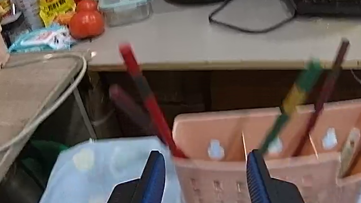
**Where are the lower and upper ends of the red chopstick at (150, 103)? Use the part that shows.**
(179, 162) and (123, 43)

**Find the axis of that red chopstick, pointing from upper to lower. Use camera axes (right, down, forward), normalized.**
x=0.29, y=0.74, z=0.60

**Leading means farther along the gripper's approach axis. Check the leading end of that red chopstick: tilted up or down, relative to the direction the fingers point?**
Down

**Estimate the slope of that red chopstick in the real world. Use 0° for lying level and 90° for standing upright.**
80°

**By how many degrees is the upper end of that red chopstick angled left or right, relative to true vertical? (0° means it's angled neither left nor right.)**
Left by 9°

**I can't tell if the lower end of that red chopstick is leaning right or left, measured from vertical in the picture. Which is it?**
Right

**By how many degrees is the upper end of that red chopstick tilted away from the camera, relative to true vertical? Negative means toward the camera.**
3

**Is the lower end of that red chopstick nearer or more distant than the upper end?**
More distant

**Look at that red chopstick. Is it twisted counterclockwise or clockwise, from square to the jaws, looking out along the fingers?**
Counterclockwise

